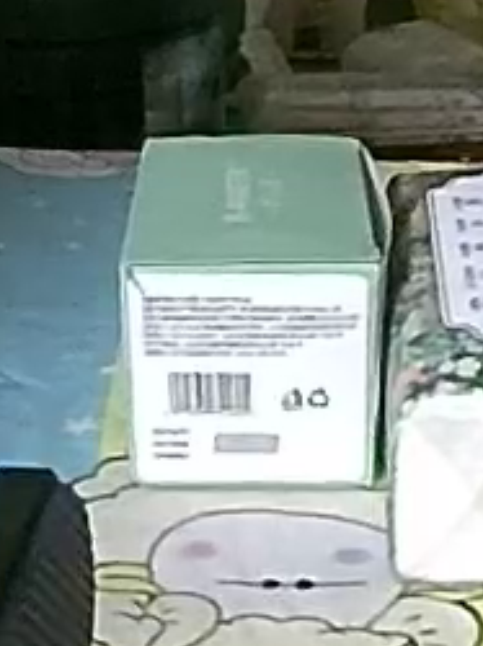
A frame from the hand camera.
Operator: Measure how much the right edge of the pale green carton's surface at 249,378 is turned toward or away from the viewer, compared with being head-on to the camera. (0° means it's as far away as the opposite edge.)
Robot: toward the viewer by 3°
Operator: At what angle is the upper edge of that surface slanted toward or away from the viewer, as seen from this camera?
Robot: toward the viewer by 25°
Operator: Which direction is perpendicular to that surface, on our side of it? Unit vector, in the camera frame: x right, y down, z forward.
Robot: (-0.05, 0.39, -0.92)
